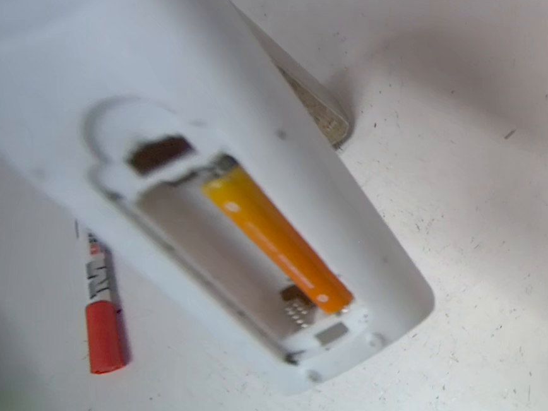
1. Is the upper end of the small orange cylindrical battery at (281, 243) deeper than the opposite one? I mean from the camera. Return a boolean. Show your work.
Ends: upper (210, 168); lower (343, 309)
Axis, lower to upper (right, down, forward): [-0.58, -0.76, -0.28]
Result: false
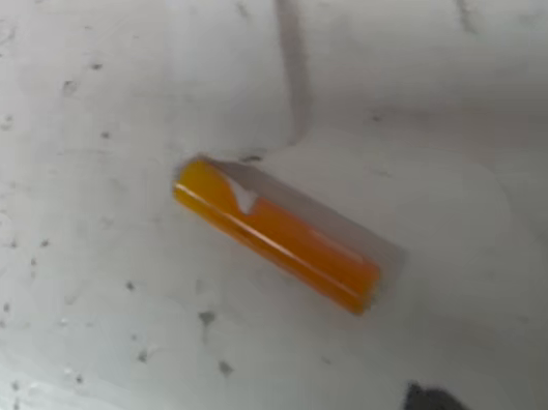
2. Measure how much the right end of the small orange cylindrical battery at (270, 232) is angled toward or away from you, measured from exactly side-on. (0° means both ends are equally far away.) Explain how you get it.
Ends: right (373, 295); left (177, 175)
Axis, left to right (right, down, forward): [0.87, 0.46, -0.19]
Result: 10 degrees toward
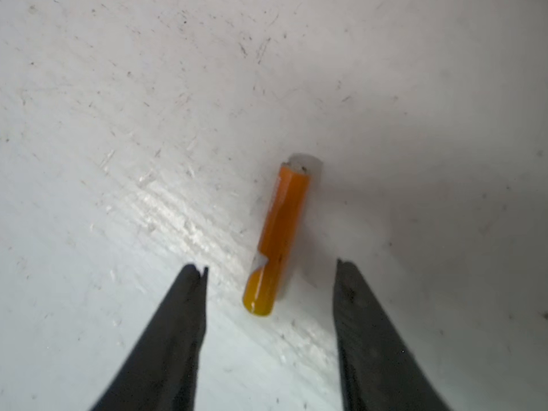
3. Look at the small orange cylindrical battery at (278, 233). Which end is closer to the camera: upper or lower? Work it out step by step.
Ends: upper (299, 163); lower (254, 314)
Axis, lower to upper (right, down, forward): [0.31, -0.92, -0.26]
Result: upper
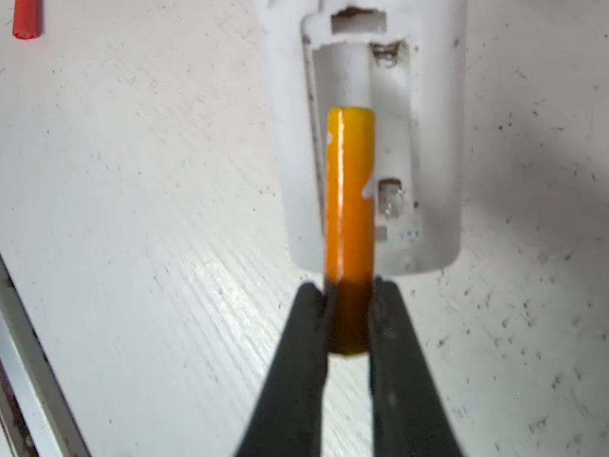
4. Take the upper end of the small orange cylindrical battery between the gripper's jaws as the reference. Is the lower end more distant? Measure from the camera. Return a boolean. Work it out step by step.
Ends: lower (351, 354); upper (349, 108)
Axis, upper to lower (right, down, forward): [0.01, 0.99, 0.15]
Result: true
